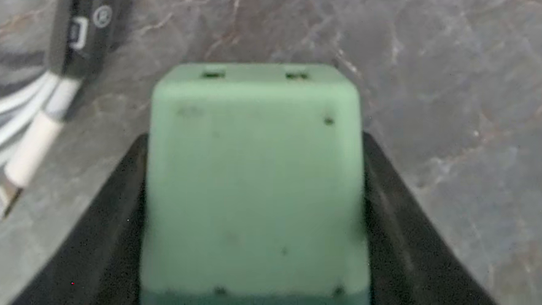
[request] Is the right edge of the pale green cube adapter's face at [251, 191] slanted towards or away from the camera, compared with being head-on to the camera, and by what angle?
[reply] Away by 1 degree.
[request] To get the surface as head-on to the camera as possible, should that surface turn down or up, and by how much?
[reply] Turn it up by 20 degrees.
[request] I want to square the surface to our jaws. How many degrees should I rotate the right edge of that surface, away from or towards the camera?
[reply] Turn it towards the camera by 1 degree.
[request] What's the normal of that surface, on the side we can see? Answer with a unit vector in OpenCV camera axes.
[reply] [0.07, 0.28, -0.96]
